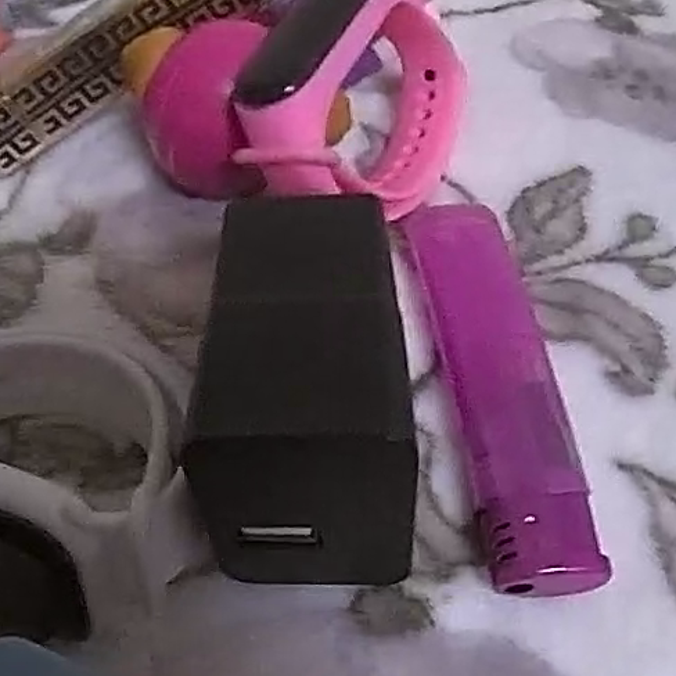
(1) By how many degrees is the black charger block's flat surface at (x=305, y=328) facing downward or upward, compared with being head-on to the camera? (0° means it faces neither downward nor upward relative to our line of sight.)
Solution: Up by 44°.
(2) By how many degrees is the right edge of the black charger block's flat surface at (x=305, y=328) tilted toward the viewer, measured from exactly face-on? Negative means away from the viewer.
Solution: 5
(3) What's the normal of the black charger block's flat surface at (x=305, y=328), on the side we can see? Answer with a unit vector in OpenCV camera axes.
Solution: (-0.03, -0.68, -0.73)
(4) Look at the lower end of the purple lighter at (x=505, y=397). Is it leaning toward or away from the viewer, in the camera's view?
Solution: Toward.
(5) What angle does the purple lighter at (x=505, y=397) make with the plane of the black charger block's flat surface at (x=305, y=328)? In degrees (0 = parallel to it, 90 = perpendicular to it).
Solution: 6°.
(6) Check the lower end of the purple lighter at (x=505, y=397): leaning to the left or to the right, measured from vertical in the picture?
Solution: Right.
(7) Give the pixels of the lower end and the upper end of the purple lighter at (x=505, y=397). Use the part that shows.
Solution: (x=554, y=599) and (x=442, y=201)
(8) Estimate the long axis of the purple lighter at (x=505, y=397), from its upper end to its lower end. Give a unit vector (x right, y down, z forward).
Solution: (0.14, 0.78, -0.60)
